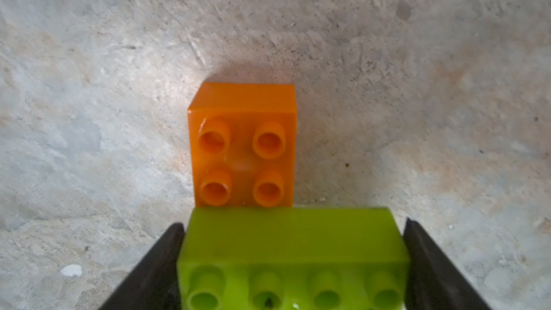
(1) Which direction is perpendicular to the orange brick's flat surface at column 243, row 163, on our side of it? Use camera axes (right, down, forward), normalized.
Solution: [-0.01, 0.43, -0.90]
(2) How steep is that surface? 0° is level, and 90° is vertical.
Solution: 9 deg
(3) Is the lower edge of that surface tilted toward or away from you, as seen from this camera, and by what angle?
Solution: 27 deg away from me
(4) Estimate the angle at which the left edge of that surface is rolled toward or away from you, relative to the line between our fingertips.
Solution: 2 deg toward me
